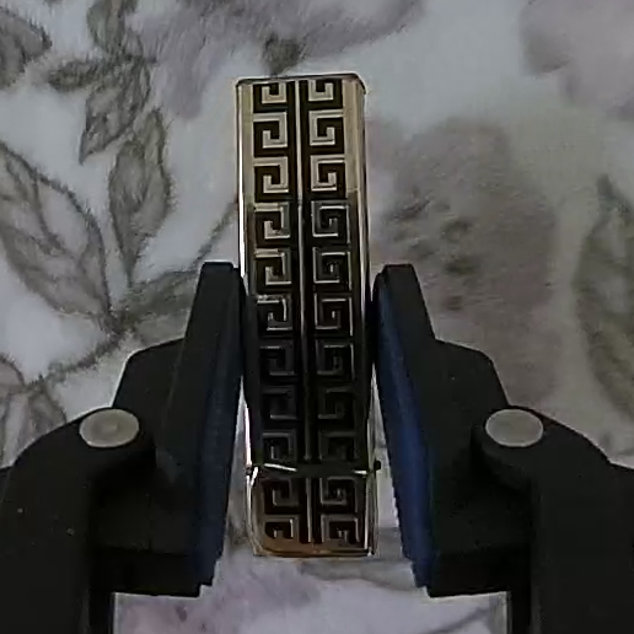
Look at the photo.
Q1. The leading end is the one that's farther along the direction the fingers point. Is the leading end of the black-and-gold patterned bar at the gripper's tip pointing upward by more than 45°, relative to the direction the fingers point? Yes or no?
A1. yes

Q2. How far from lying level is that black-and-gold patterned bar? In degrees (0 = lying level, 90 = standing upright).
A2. 4°

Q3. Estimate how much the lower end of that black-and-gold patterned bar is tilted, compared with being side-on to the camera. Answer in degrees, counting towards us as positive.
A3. -6

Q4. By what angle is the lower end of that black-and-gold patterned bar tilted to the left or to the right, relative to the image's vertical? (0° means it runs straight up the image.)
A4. 1° to the right

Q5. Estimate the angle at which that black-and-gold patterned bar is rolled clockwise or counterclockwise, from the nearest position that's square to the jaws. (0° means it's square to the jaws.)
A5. 2° counterclockwise

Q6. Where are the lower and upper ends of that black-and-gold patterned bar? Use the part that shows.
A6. [309, 557] and [297, 76]

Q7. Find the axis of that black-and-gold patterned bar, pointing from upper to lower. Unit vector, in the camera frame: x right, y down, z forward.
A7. (0.02, 1.00, 0.09)

